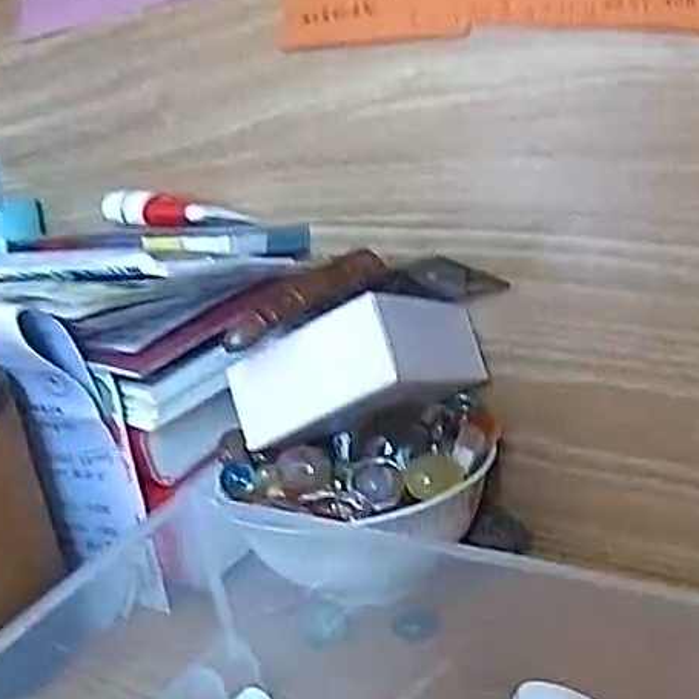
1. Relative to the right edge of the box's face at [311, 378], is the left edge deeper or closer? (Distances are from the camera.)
Deeper.
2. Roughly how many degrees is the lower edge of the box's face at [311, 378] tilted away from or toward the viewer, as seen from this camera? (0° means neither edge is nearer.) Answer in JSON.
{"direction": "away", "degrees": 5}
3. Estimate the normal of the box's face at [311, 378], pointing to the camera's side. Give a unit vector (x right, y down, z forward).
(-0.54, 0.04, -0.84)
